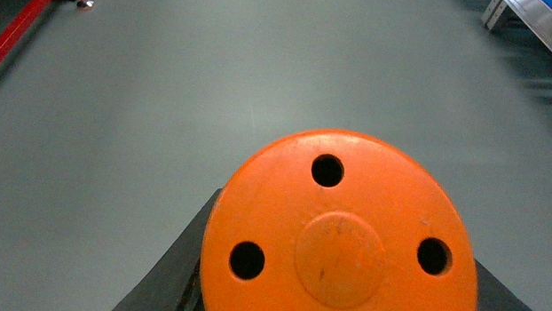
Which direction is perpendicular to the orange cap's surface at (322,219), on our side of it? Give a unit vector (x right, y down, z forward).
(-0.05, 0.01, -1.00)
